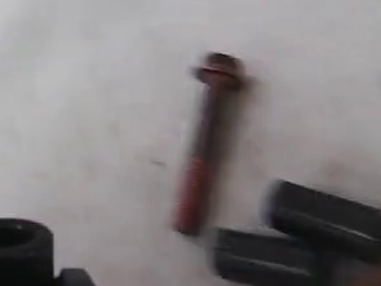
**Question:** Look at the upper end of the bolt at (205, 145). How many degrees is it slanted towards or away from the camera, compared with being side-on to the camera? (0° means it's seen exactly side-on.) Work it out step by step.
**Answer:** Ends: upper (226, 54); lower (185, 234)
Axis, lower to upper (right, down, forward): x=0.21, y=-0.93, z=0.31
Result: 19 degrees away

